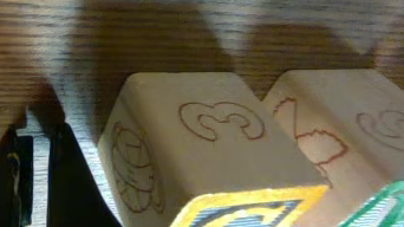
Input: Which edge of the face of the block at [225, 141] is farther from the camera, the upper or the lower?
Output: the upper edge
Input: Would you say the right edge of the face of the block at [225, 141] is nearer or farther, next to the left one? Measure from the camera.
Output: farther
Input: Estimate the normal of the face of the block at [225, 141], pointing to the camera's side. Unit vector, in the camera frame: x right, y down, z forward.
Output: (0.36, -0.66, -0.66)
